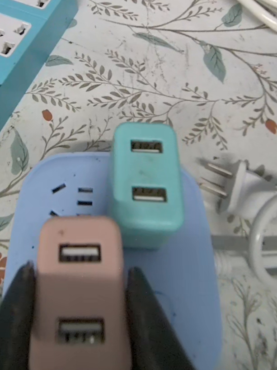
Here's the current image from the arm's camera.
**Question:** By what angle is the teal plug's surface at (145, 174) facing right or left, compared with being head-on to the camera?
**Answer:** 6 deg right

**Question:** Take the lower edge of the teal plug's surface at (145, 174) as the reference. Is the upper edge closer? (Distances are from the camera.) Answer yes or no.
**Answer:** no

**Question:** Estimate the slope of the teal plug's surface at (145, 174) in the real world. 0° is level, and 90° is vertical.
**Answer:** 2 deg

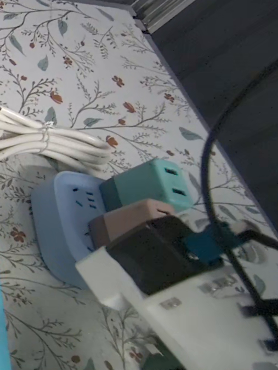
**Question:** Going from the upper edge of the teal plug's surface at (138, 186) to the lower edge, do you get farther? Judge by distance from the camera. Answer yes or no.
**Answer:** no

